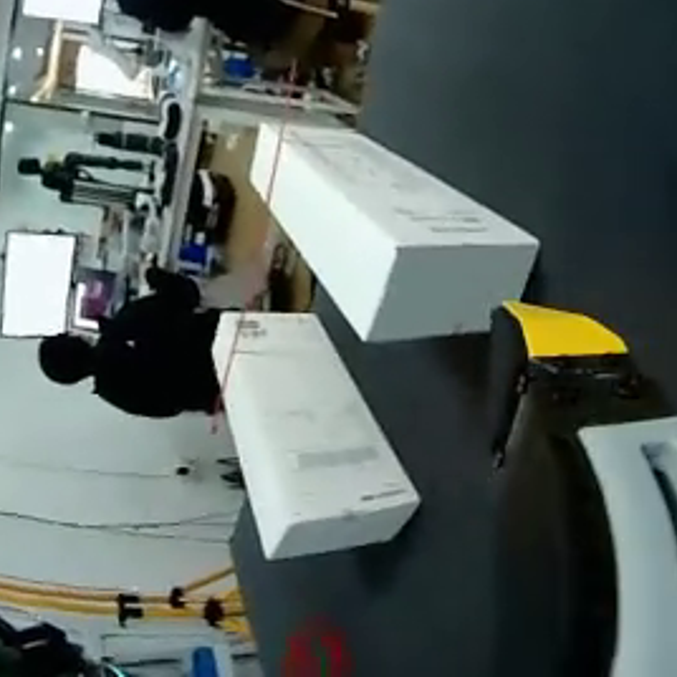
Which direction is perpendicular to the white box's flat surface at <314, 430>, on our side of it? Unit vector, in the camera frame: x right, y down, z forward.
(0.27, -0.79, -0.55)
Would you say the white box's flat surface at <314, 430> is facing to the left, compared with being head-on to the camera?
no
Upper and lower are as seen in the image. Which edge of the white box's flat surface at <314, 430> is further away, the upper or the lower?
upper
